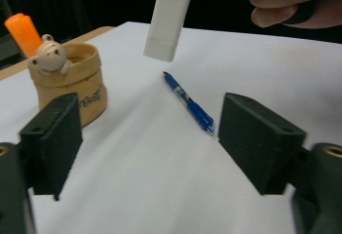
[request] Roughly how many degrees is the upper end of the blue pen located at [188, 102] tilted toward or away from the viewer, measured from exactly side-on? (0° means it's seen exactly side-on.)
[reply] Away from the viewer by 47 deg
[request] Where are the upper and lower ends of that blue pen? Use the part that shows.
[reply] [163, 73] and [215, 132]
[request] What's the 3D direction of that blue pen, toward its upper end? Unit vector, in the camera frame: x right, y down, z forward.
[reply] x=-0.39, y=-0.59, z=0.71
